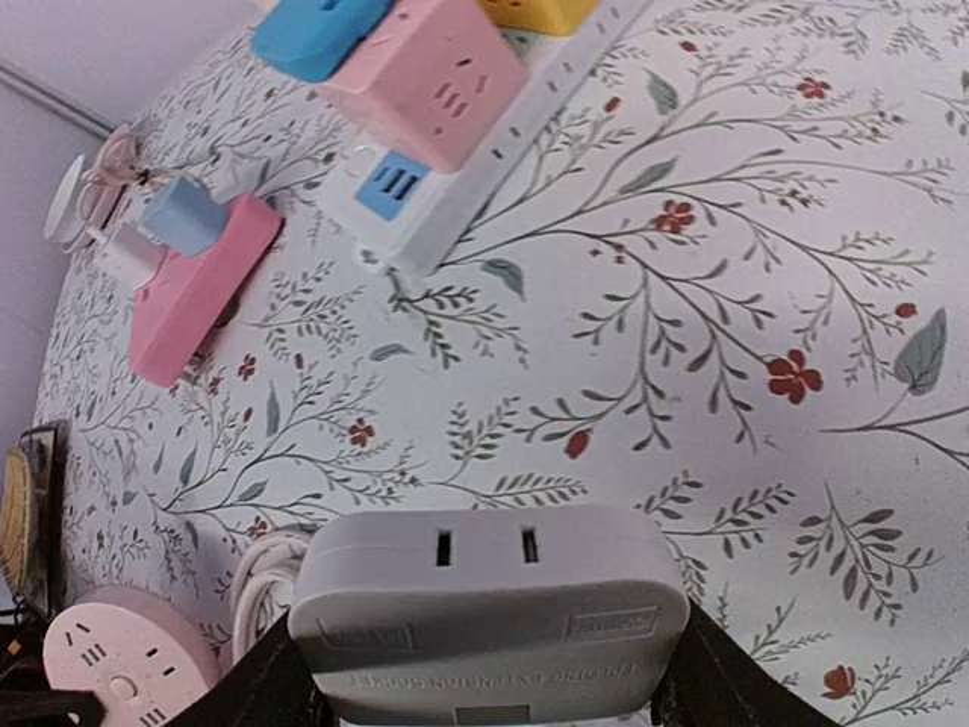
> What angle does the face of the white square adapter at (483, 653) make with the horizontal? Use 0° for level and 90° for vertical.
47°
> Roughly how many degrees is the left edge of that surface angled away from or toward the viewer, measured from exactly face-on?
3° toward the viewer
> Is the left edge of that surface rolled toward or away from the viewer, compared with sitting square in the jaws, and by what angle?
2° toward the viewer
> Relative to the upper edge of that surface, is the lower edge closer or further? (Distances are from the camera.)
further
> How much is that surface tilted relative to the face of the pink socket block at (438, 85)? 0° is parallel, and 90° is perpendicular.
45°
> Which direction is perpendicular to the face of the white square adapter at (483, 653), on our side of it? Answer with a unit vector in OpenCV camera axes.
(0.03, 0.37, -0.93)
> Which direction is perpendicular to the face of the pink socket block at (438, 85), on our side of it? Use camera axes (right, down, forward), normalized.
(0.67, 0.52, -0.53)
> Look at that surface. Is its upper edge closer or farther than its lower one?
closer
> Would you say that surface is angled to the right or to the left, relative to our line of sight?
to the right
